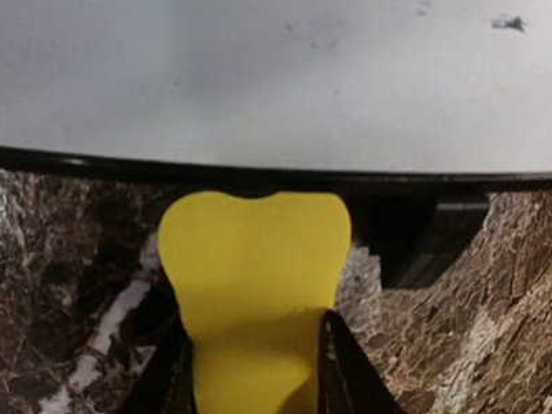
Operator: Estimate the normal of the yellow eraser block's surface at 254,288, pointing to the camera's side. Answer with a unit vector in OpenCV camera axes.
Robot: [0.17, 0.05, -0.98]
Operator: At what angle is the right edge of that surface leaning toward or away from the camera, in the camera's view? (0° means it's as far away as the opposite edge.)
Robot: Away by 7°
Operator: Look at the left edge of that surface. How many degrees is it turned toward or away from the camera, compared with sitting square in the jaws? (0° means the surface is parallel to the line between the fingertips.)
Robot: Toward by 7°
